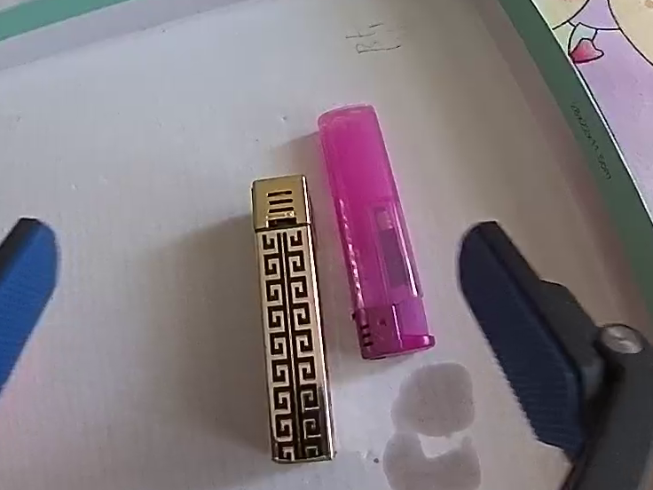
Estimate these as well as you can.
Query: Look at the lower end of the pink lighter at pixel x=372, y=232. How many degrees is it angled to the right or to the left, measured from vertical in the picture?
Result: Right by 13°.
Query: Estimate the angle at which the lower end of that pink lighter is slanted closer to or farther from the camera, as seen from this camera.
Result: Closer by 20°.
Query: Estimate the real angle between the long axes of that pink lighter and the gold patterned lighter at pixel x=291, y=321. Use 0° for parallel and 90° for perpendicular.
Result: 5°.
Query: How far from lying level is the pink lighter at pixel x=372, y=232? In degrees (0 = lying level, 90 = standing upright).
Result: 0°.
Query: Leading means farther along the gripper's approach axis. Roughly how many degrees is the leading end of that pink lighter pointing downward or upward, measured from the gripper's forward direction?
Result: Up by 37°.
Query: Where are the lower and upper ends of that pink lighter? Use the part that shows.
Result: x=400, y=356 and x=340, y=107
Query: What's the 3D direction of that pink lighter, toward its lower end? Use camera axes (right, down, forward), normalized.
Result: x=0.19, y=0.93, z=-0.31
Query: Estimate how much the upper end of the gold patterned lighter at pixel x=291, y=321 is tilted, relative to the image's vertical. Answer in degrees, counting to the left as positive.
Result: 5
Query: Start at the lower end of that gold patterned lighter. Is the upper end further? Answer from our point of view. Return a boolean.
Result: True
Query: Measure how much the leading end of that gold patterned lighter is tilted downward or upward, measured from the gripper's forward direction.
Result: Up by 40°.
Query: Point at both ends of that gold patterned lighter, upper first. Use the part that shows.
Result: x=278, y=176 and x=302, y=464
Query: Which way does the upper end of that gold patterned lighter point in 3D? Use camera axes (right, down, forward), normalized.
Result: x=-0.12, y=-0.95, z=0.28
